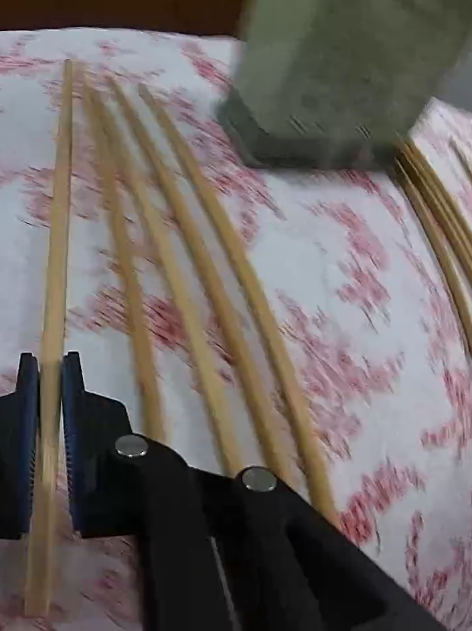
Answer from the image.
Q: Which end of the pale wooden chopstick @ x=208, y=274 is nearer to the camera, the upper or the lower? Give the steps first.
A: Ends: upper x=109, y=76; lower x=281, y=481
Axis, lower to upper (right, down, forward): [-0.38, -0.87, 0.31]
Result: The lower end
